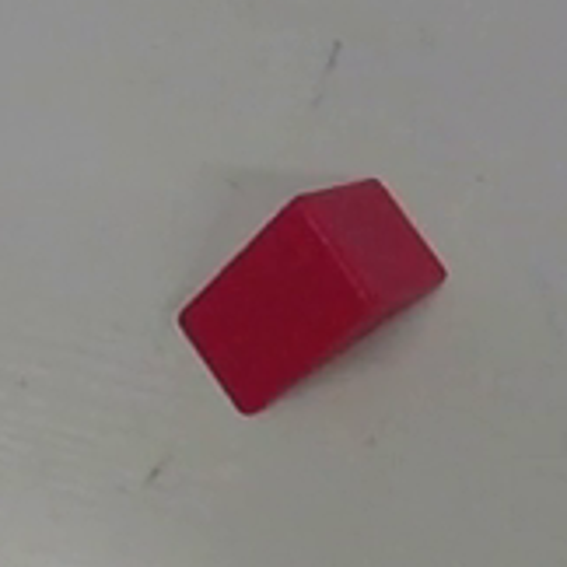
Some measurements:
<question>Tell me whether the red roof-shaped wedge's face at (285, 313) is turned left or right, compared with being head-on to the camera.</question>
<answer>Left</answer>
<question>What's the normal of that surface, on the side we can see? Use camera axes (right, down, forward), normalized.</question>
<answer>(-0.48, 0.21, -0.85)</answer>
